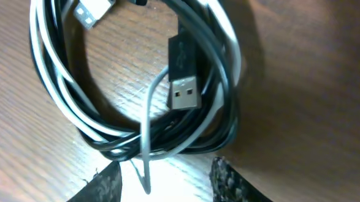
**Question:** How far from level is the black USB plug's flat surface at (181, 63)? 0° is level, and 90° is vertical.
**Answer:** 17°

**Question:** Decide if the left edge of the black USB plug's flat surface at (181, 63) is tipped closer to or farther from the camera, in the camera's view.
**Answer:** farther from the camera

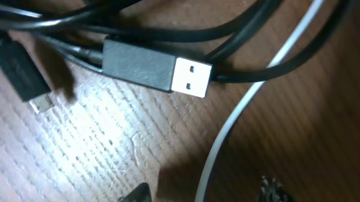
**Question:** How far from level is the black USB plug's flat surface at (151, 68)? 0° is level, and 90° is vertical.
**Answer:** 6°

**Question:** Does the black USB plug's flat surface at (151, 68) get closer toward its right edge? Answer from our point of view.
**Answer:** yep

